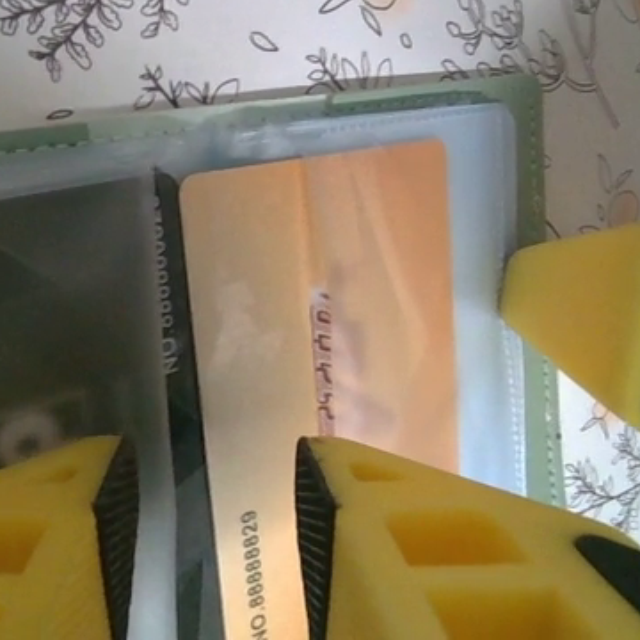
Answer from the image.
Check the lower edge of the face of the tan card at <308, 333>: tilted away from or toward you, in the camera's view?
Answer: Away from me.
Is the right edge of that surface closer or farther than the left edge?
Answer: Farther.
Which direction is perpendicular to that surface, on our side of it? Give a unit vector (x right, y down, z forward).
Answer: x=0.65, y=0.19, z=-0.74
